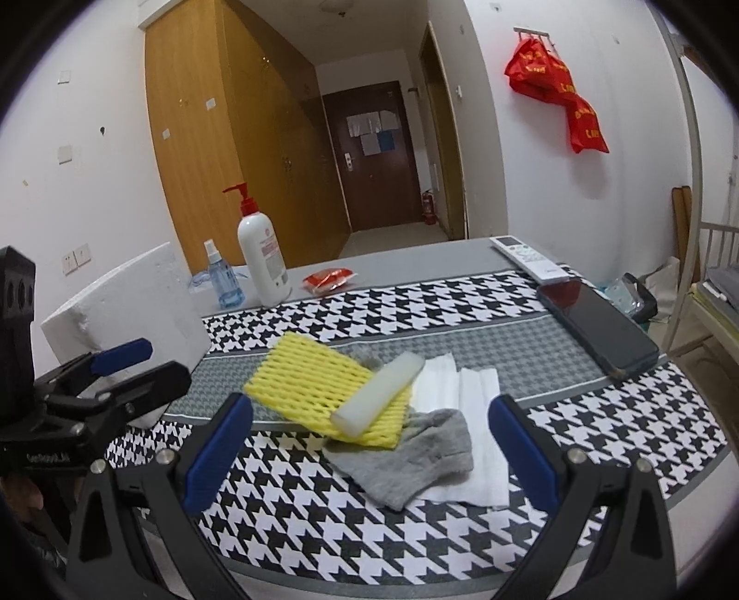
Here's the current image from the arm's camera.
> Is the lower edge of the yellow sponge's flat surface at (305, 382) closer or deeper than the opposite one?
closer
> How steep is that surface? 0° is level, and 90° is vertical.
29°
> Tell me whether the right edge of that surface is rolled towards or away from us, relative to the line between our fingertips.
away from us
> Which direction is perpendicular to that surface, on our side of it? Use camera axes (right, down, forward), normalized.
[0.27, -0.74, -0.61]
